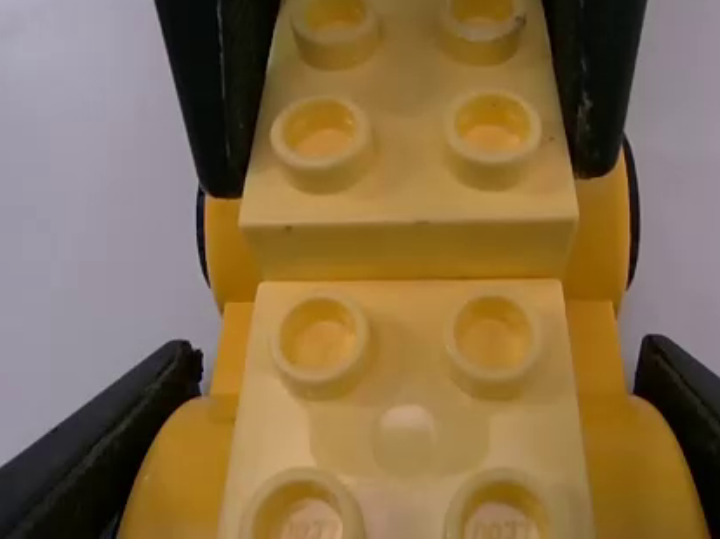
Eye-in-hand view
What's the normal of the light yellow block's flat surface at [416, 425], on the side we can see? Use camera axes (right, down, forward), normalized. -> [-0.12, -0.43, -0.90]
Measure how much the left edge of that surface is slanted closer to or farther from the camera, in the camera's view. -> 3 deg farther from the camera
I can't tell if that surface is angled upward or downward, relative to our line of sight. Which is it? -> Upward
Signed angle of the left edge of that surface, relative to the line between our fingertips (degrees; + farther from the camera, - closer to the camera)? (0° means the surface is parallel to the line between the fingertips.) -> 2
